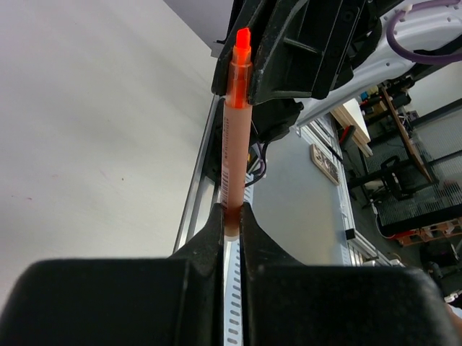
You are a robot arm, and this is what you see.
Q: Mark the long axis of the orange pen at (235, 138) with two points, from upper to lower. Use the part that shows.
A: (241, 27) and (230, 239)
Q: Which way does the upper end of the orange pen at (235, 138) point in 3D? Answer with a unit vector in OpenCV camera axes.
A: (0.03, -0.78, -0.62)
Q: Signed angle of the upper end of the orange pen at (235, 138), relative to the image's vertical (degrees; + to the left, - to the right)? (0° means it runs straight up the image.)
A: -3
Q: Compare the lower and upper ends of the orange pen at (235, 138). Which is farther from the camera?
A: The lower end.
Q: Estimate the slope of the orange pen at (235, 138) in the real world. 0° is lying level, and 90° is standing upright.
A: 44°.
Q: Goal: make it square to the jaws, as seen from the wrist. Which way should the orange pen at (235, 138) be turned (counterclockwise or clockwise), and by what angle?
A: Turn it counterclockwise by 3°.
